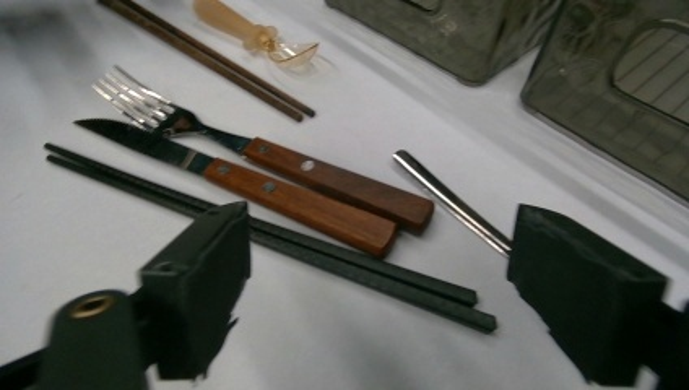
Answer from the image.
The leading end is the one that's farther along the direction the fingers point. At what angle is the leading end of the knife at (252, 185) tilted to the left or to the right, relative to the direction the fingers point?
63° left.
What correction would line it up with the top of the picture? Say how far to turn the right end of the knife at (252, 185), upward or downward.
Turn it 22° up.
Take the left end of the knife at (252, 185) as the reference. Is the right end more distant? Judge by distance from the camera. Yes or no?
No.
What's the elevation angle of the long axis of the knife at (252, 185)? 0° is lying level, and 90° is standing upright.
3°.
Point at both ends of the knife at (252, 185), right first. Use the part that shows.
(392, 241) and (79, 115)
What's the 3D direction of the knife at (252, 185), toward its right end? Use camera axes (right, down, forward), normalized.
[0.87, 0.32, -0.36]
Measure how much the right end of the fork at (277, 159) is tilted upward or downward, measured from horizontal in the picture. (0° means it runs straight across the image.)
21° down.
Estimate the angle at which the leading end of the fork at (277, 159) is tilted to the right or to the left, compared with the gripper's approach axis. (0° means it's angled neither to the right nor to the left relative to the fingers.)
61° left.
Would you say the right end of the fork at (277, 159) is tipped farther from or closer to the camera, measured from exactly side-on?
Closer.
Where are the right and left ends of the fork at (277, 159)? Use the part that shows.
(429, 219) and (92, 87)
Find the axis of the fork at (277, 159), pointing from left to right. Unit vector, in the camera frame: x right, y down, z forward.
[0.86, 0.34, -0.38]
